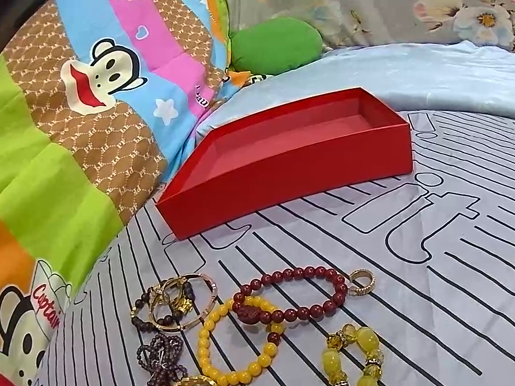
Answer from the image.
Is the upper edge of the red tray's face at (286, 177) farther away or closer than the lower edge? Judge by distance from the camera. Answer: Closer.
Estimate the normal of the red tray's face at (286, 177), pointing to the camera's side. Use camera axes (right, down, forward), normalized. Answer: (-0.06, 0.50, -0.87)
